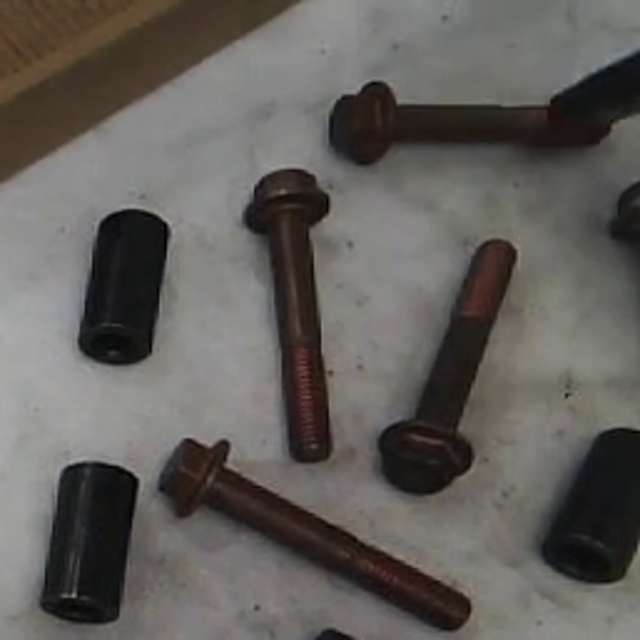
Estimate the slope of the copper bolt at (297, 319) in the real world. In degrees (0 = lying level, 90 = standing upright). 1°.
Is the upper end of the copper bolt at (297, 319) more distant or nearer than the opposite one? More distant.
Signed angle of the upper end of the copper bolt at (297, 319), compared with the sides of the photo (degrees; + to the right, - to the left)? -7
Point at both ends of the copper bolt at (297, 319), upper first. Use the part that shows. (280, 171) and (315, 462)
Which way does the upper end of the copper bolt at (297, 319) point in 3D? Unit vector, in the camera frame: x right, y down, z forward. x=-0.14, y=-0.86, z=0.49
